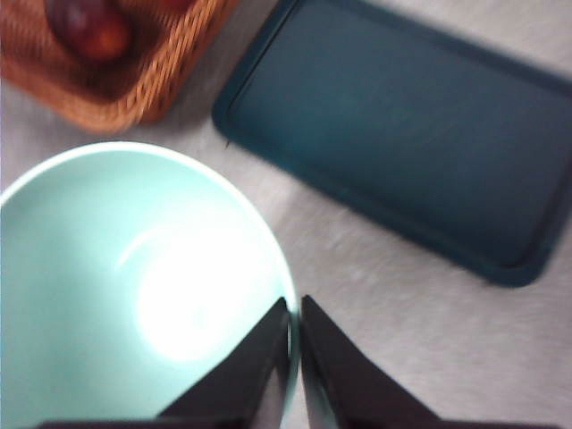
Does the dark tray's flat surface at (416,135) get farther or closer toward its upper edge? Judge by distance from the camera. farther
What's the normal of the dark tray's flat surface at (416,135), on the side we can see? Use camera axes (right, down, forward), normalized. x=-0.16, y=-0.24, z=-0.96
